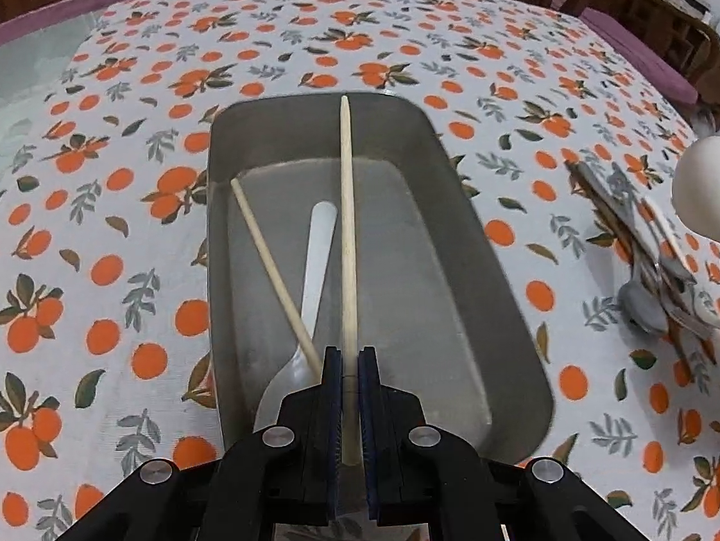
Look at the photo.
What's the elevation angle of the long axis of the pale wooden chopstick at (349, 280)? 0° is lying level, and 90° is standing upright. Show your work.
Ends: upper (346, 95); lower (352, 465)
Axis, lower to upper (right, down, forward): x=-0.03, y=-0.82, z=0.57
Up: x=0.12, y=-0.52, z=-0.85
Result: 3°

